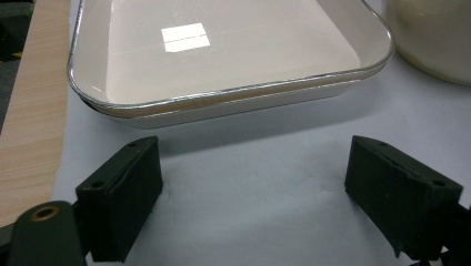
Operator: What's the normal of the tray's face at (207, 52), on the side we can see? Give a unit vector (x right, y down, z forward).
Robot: [0.02, -0.53, -0.85]
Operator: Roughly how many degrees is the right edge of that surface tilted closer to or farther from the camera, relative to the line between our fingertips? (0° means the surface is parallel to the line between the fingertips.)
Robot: farther by 1°
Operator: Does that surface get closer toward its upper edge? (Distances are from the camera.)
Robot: nope
